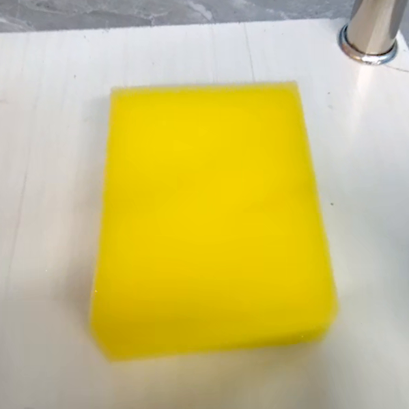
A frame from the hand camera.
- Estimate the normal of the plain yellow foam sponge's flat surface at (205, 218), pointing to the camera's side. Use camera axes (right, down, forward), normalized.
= [-0.03, -0.51, -0.86]
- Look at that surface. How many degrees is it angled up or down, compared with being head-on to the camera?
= Up by 29 degrees.
